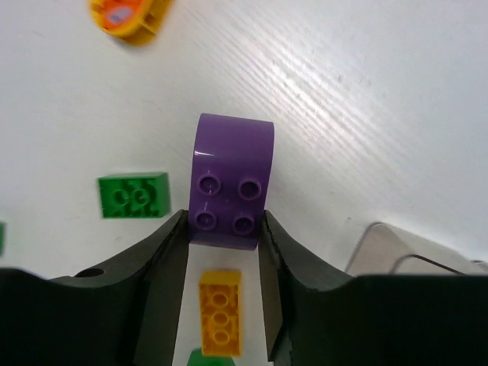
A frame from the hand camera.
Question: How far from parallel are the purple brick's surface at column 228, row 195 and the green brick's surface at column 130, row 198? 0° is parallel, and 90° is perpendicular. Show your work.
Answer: Normal (right, down, forward): x=0.01, y=0.31, z=-0.95
Other normal: x=-0.04, y=0.20, z=-0.98
Result: 7 degrees.

